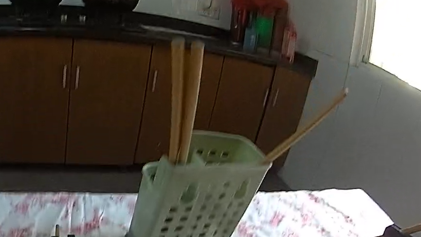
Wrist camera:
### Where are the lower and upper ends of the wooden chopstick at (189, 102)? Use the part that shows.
(180, 164) and (195, 40)

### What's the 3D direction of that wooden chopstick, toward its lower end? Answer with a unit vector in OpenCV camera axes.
(-0.16, 0.71, 0.69)

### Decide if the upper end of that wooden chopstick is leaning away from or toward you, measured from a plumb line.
toward me

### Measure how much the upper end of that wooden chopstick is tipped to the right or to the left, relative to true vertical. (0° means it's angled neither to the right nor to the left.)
5° to the left

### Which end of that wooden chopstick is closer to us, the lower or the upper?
the upper end

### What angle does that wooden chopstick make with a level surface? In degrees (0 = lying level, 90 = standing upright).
64°

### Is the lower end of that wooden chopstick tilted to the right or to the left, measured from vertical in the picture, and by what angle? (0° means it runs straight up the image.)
7° to the left

